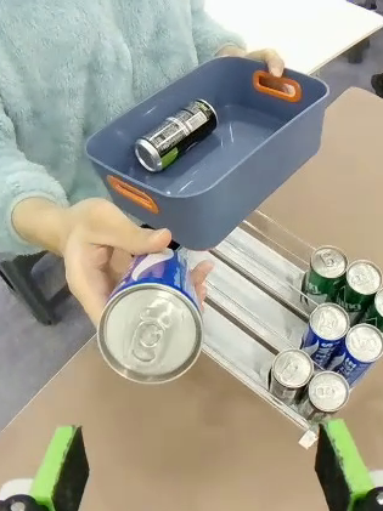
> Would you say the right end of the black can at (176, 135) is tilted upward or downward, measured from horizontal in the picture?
Upward.
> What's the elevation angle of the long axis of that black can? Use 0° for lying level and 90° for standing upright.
0°.
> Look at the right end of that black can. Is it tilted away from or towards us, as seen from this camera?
Away from us.
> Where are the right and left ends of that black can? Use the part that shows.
(213, 108) and (140, 163)
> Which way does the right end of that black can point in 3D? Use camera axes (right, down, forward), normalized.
[0.69, -0.65, 0.32]
